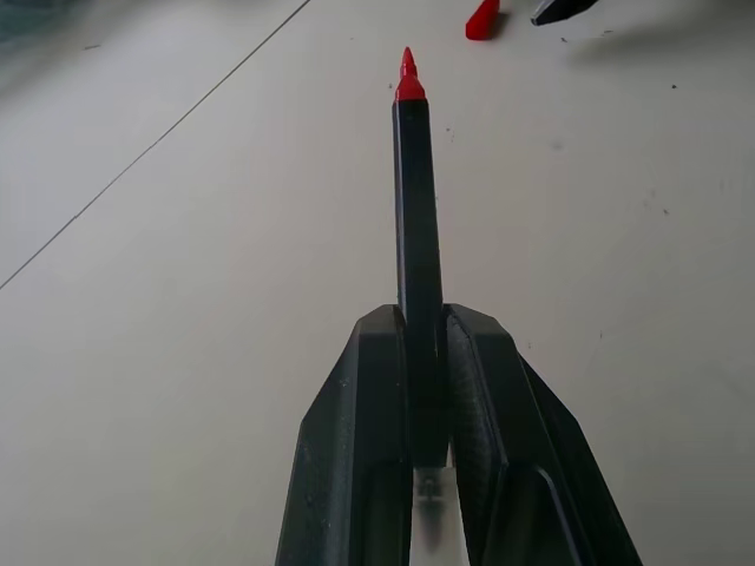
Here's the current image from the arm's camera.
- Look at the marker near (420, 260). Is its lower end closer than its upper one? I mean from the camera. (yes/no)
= Yes
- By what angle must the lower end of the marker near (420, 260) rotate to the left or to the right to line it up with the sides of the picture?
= Turn it 4° left
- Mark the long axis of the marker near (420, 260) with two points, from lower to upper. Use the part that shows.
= (434, 466) and (404, 48)
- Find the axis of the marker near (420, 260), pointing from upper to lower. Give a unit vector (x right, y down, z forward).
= x=0.03, y=0.91, z=-0.40
